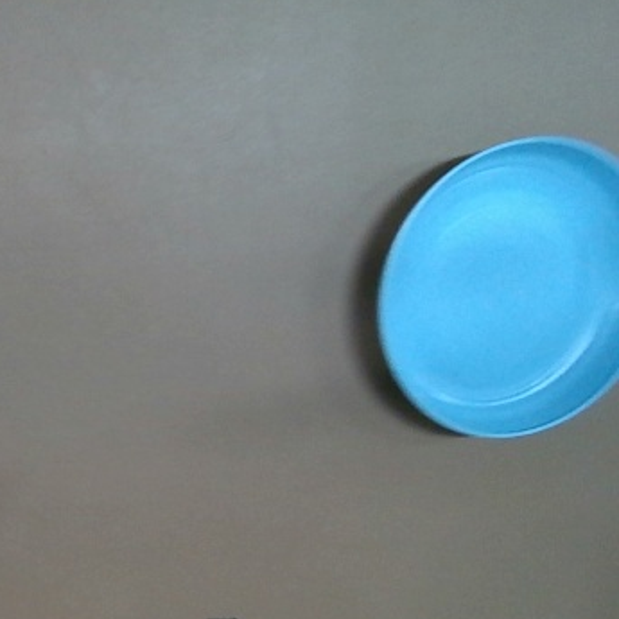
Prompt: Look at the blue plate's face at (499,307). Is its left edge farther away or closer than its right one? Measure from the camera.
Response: Closer

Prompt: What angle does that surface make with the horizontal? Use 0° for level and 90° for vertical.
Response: 1 degree

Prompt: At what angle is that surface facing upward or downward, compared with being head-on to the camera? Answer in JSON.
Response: {"direction": "down", "degrees": 8}

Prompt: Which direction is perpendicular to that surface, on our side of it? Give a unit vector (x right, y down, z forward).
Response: [0.43, 0.10, -0.90]

